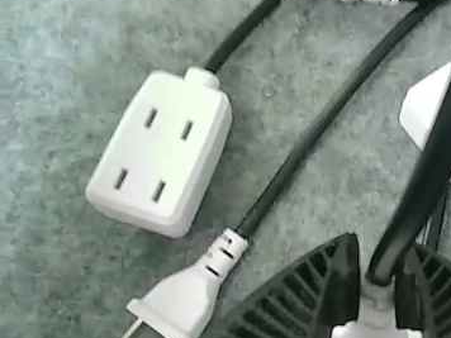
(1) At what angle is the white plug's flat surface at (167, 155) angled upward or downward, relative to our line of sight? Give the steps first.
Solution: Normal (right, down, forward): x=-0.24, y=-0.34, z=-0.91
Result: Upward by 22 deg.
